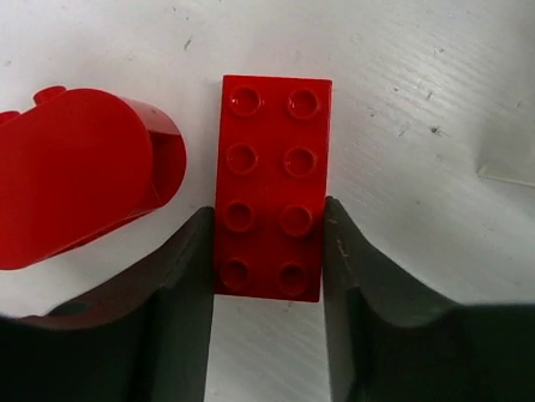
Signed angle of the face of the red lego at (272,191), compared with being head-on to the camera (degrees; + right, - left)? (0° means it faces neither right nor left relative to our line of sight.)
-5
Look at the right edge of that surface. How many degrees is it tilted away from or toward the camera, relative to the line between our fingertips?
3 degrees toward the camera.
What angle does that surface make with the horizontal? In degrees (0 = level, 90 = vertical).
4 degrees.
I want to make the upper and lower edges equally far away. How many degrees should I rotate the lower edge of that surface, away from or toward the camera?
Turn it 2 degrees toward the camera.
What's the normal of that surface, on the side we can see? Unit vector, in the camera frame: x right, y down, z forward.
x=-0.10, y=0.05, z=-0.99
